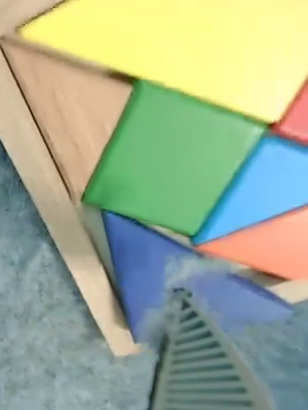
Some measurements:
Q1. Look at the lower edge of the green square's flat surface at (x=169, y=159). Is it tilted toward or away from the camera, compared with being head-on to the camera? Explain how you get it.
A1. Normal (right, down, forward): x=0.24, y=0.43, z=-0.87
Result: Away

